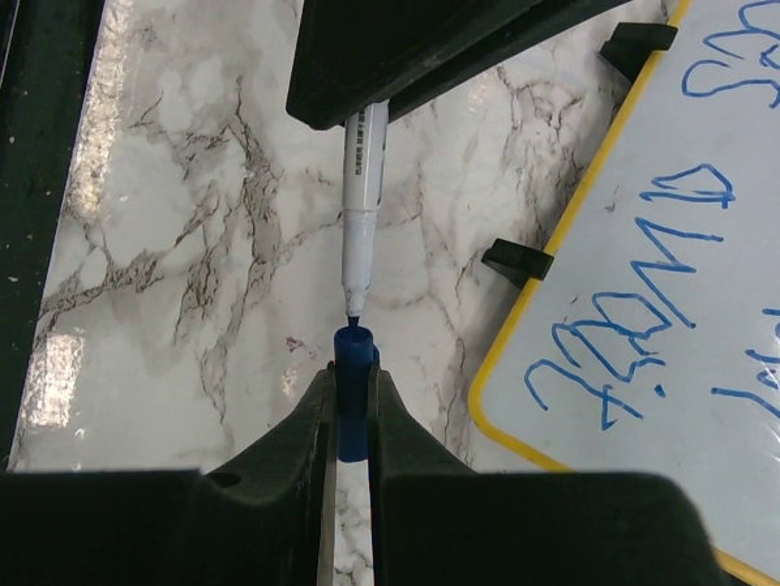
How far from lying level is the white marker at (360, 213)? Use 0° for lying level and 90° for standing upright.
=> 24 deg
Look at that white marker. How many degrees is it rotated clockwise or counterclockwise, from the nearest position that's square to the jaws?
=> 5 deg CW
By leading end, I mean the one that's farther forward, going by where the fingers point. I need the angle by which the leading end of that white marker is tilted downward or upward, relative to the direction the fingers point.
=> 64 deg up
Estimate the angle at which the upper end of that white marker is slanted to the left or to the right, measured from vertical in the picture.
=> 3 deg right
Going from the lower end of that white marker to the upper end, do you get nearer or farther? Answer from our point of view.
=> Nearer
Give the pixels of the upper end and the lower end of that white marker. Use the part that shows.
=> (367, 100) and (354, 318)
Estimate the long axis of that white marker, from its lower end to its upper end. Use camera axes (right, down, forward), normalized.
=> x=0.08, y=-0.93, z=-0.37
